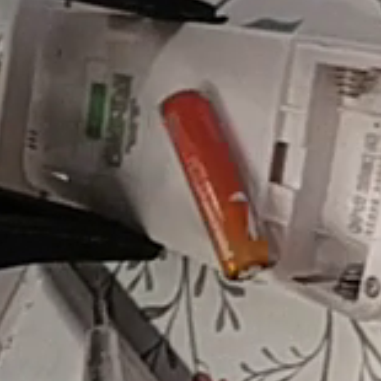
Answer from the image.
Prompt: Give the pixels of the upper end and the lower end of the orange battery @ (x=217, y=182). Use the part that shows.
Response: (x=181, y=91) and (x=251, y=275)

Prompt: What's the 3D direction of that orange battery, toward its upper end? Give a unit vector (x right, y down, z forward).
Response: x=-0.32, y=-0.86, z=0.39

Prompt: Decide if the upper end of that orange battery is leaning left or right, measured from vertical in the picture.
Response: left

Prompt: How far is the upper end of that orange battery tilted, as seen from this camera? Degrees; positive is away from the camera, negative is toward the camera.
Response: 23

